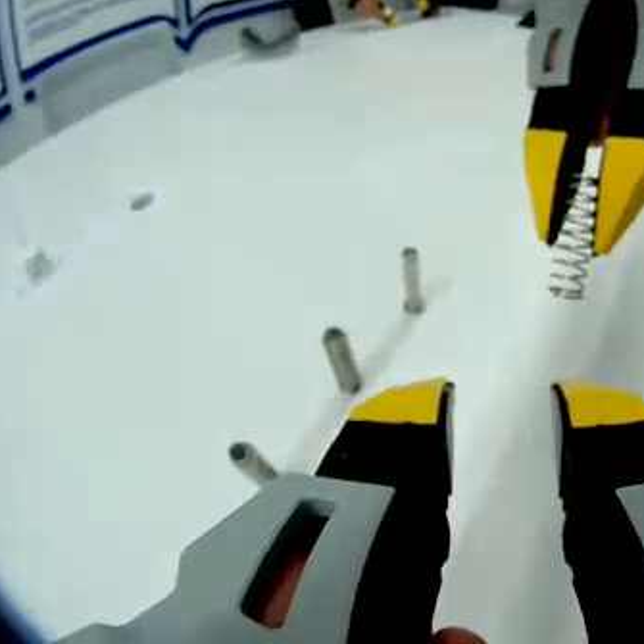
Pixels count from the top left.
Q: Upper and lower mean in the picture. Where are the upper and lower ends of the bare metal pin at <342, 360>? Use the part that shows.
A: <331, 327> and <354, 393>
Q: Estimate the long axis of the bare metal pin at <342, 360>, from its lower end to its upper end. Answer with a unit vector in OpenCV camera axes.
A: [-0.21, -0.65, -0.73]
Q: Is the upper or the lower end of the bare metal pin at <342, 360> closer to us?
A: The upper end
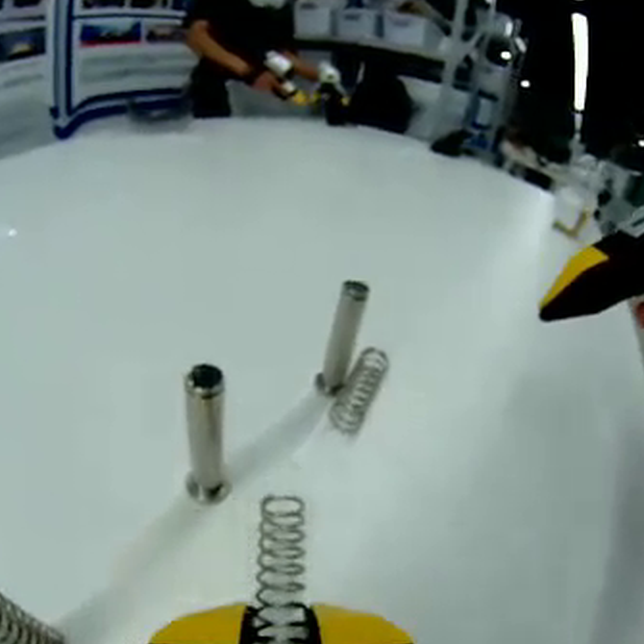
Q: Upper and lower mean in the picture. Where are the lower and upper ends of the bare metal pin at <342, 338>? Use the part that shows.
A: <328, 395> and <356, 280>
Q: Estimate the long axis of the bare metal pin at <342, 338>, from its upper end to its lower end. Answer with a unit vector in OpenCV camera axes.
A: [-0.16, 0.81, 0.56]
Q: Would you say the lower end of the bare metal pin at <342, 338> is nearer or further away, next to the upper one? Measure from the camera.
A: Further away
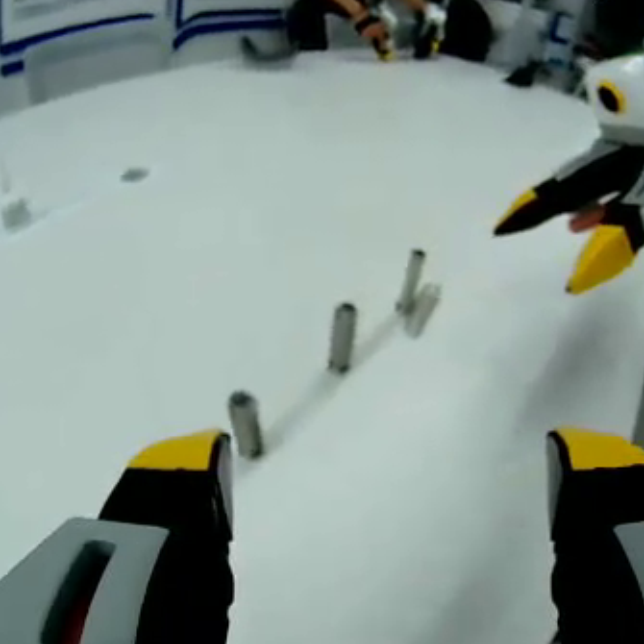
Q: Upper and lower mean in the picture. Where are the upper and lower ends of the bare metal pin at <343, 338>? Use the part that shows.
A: <348, 302> and <338, 373>
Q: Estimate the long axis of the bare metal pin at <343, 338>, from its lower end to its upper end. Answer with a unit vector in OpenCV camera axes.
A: [0.07, -0.70, -0.71]
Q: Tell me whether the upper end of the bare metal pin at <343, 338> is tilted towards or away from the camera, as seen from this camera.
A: Towards the camera
